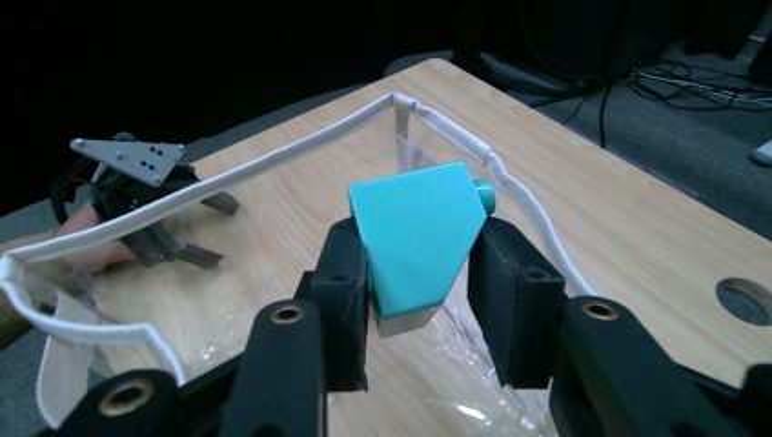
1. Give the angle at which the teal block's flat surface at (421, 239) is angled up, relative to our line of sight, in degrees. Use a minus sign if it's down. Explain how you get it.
Normal (right, down, forward): x=0.03, y=-0.38, z=-0.92
Result: 20
